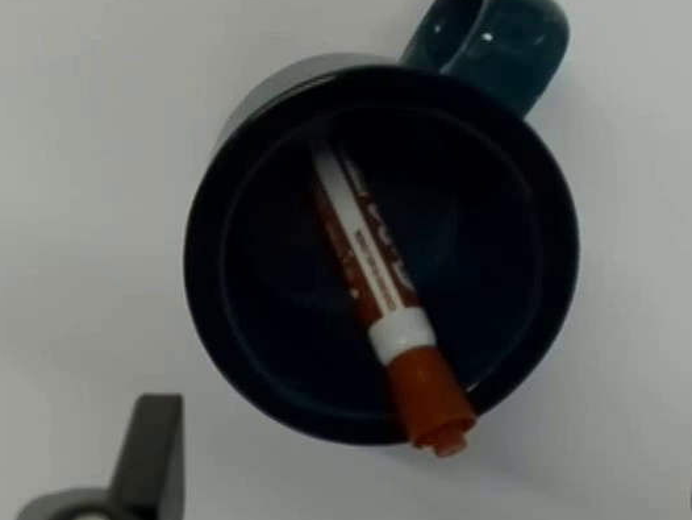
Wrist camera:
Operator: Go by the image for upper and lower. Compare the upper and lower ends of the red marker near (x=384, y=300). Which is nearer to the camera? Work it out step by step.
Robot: Ends: upper (x=322, y=144); lower (x=447, y=456)
Axis, lower to upper (right, down, forward): x=-0.33, y=-0.84, z=0.44
Result: lower
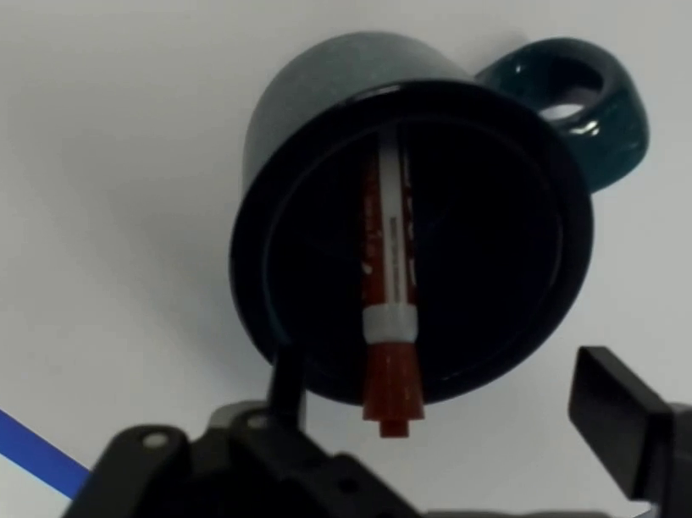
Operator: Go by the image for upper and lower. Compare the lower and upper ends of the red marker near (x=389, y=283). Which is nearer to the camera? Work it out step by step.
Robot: Ends: upper (x=384, y=127); lower (x=394, y=437)
Axis, lower to upper (right, down, forward): x=-0.02, y=-0.97, z=0.26
Result: lower
